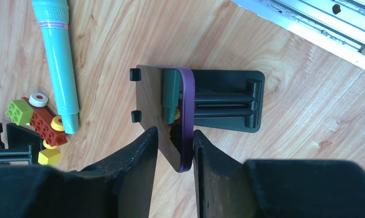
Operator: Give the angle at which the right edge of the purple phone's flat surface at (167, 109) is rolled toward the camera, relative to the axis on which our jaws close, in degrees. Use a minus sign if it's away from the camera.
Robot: 66
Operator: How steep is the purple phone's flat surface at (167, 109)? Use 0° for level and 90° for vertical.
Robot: 44°
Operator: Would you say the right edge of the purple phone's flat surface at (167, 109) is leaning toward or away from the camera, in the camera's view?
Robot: toward
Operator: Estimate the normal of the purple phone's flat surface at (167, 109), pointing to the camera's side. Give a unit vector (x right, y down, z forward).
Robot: (-0.92, 0.06, -0.39)
